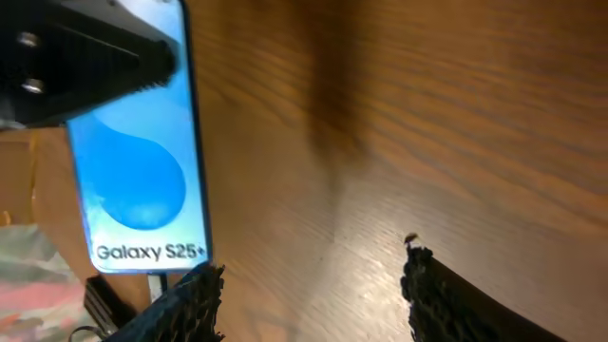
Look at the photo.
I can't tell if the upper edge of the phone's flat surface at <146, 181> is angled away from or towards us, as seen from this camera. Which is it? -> towards
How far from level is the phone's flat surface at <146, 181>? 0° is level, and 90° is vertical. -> 33°
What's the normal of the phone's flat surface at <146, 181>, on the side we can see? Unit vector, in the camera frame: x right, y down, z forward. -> [-0.03, 0.22, -0.98]
